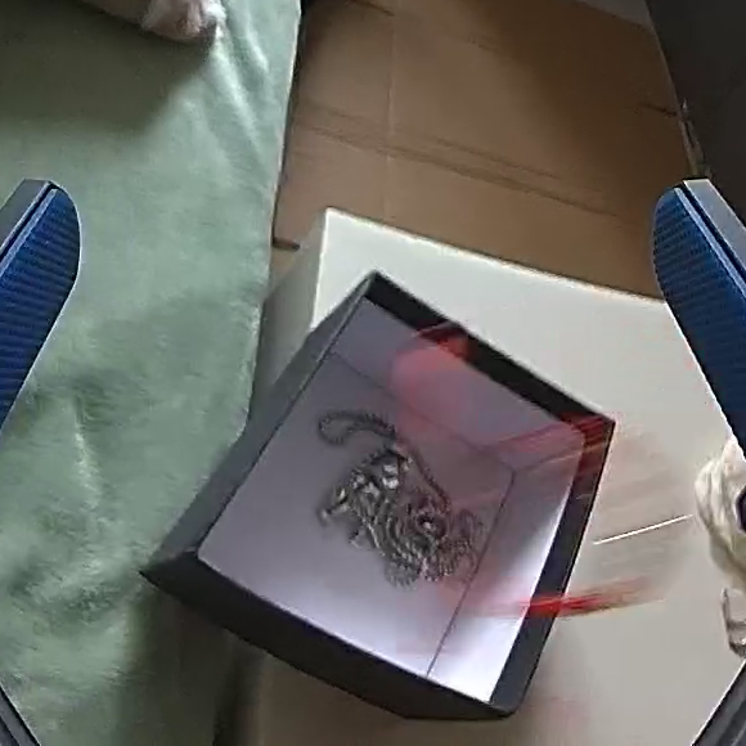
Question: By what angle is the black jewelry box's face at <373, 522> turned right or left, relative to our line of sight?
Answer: 27° right.

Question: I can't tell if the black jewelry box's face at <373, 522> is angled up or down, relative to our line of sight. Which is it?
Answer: Up.

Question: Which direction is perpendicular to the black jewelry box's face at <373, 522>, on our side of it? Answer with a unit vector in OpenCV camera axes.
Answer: [0.44, -0.38, -0.81]

